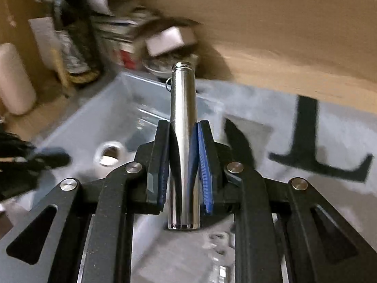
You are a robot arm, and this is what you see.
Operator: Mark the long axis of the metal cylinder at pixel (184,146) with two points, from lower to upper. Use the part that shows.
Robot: (184,229) and (183,62)
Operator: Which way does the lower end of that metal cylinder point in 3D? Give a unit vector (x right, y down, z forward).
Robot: [0.01, 0.96, -0.27]
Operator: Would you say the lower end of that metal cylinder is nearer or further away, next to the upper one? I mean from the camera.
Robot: nearer
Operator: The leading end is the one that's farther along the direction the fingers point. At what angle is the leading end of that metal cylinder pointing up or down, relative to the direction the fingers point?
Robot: 42 deg up
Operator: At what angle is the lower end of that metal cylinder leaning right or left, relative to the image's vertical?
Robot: 0 deg
